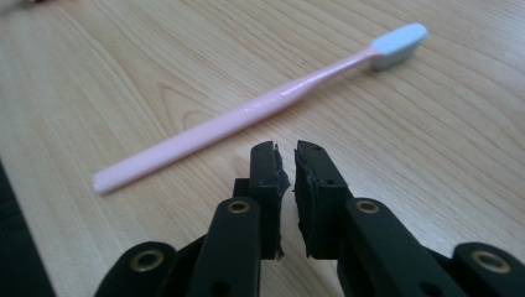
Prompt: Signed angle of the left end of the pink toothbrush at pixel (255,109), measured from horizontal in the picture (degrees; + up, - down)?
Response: -25

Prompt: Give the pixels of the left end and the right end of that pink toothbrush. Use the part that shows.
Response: (93,187) and (426,29)

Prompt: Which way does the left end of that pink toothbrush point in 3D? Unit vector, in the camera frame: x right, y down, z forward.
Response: [-0.90, 0.43, 0.02]

